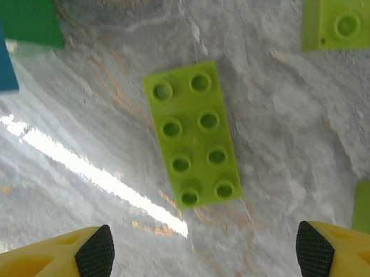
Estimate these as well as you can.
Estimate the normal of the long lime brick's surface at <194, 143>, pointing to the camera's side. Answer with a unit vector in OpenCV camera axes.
[-0.06, 0.21, -0.98]
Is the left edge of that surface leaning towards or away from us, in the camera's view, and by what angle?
Away from us by 2°
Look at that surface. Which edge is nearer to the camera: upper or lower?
The upper edge
